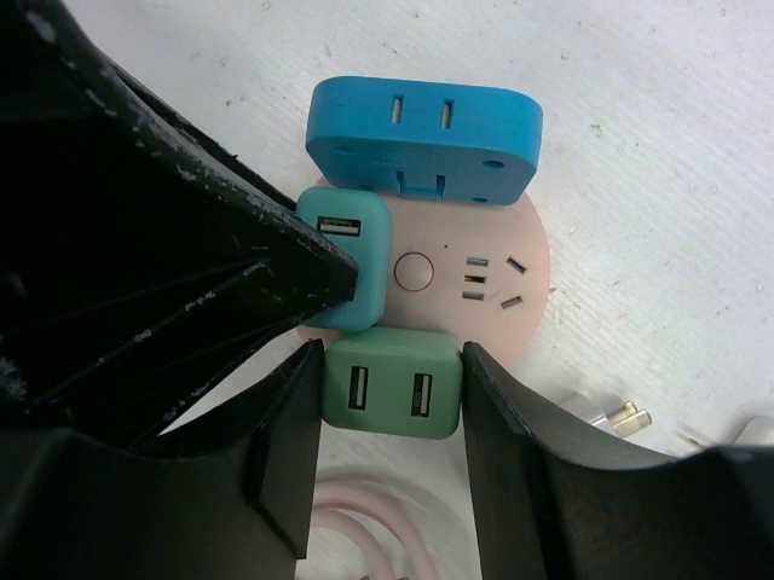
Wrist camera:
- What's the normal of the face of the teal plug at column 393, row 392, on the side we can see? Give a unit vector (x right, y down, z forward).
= (-0.14, 0.04, -0.99)
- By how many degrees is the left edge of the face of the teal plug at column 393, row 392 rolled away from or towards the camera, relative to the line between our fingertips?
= Away from the camera by 6°
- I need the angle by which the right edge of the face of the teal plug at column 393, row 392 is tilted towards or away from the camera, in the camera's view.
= Towards the camera by 7°
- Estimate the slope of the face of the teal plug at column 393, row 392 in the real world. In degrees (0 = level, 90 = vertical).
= 3°
